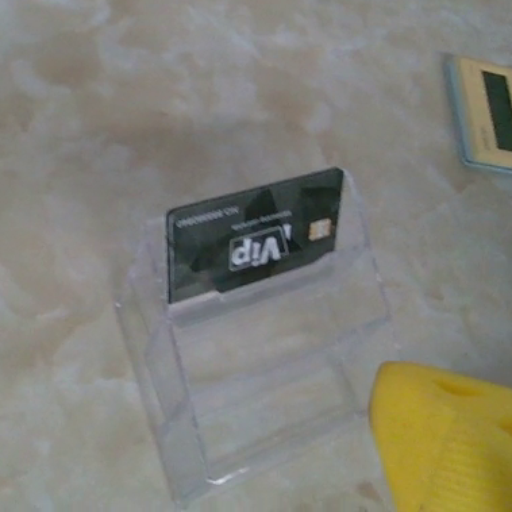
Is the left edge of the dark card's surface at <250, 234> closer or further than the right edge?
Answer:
closer
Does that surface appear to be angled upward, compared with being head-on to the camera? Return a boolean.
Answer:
false
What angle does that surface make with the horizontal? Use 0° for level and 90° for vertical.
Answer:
37°
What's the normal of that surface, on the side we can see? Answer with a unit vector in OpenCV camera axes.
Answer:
(0.57, 0.40, -0.72)
